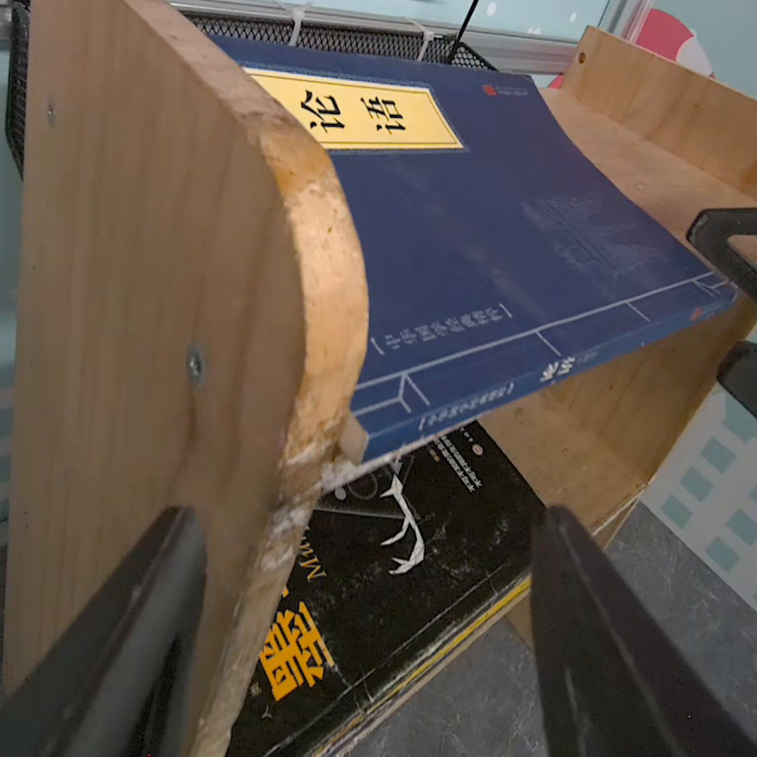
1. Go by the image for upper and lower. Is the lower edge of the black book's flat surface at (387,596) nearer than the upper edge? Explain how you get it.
Normal (right, down, forward): [0.36, -0.65, -0.67]
Result: Yes.
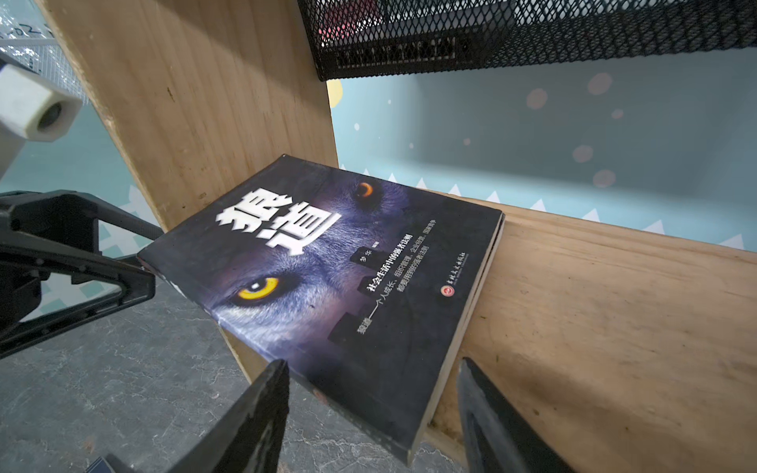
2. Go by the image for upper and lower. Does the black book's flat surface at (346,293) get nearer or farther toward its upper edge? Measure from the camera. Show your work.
Normal (right, down, forward): [-0.06, -0.74, -0.67]
Result: Farther.
